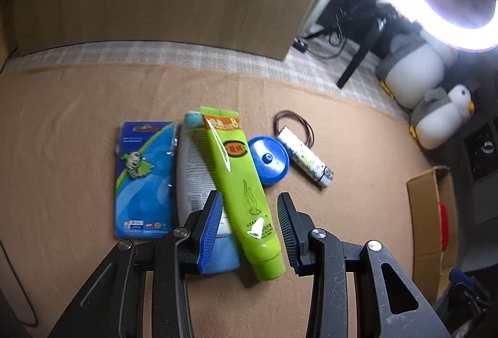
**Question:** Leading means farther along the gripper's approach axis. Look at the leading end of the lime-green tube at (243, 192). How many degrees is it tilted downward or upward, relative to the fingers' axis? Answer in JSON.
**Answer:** {"direction": "up", "degrees": 58}

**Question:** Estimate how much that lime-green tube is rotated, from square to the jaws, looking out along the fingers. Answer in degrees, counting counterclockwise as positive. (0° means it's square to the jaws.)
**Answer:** 19

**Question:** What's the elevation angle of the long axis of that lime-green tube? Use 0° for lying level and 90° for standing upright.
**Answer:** 3°.

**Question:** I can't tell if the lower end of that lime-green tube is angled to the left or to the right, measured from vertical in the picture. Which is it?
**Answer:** Right.

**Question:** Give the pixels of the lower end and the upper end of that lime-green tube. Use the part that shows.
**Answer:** (270, 279) and (218, 102)

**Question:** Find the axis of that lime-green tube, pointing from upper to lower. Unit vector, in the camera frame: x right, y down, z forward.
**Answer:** x=0.28, y=0.95, z=-0.16

